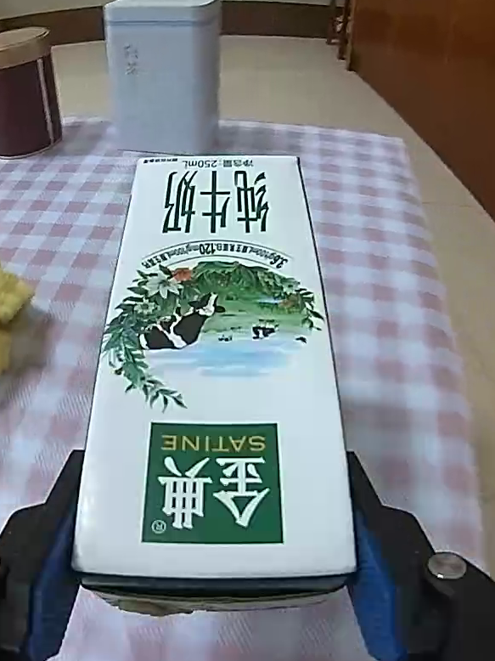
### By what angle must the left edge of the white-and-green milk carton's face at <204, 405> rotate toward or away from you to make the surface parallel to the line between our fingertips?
Turn it 2 deg toward me.

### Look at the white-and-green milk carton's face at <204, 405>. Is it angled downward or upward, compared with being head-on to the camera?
Upward.

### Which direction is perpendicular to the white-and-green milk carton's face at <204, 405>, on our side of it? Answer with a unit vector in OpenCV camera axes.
[0.03, -0.61, -0.79]

